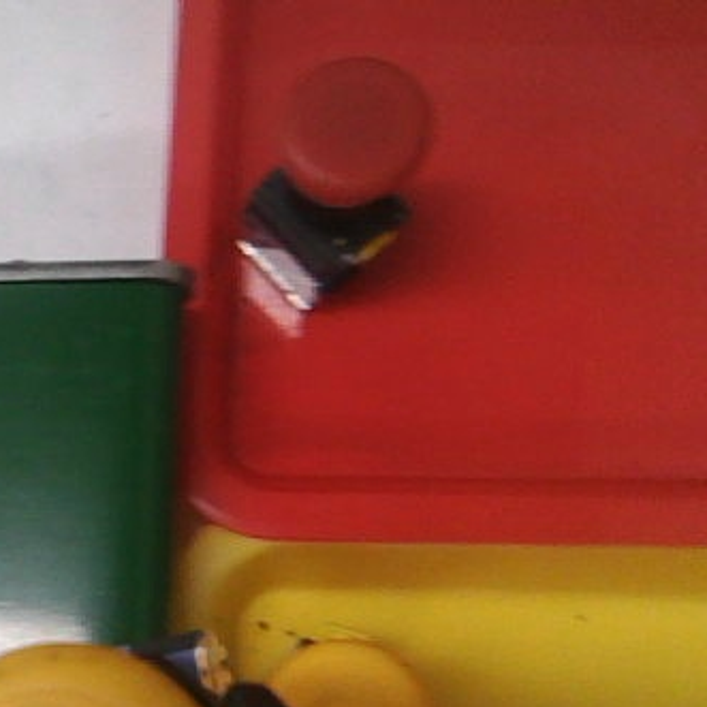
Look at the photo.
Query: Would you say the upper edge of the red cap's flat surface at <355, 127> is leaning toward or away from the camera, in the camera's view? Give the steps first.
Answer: Normal (right, down, forward): [0.16, -0.28, -0.95]
Result: Away
